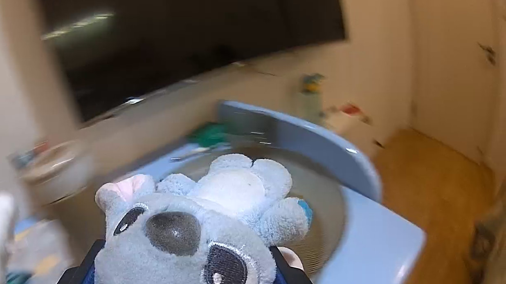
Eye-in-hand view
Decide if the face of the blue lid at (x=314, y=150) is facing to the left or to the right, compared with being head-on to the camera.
To the left.
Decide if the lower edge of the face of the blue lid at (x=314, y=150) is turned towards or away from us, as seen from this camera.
Away from us.
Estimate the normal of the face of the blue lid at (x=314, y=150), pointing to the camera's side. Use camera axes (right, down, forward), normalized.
(-0.71, 0.32, -0.63)
